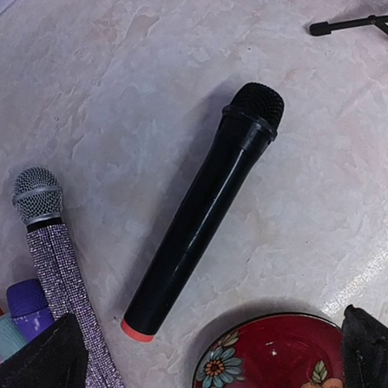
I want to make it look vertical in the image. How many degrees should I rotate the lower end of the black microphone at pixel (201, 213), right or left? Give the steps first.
Ends: lower (132, 337); upper (268, 87)
Result: Turn it 29 degrees right
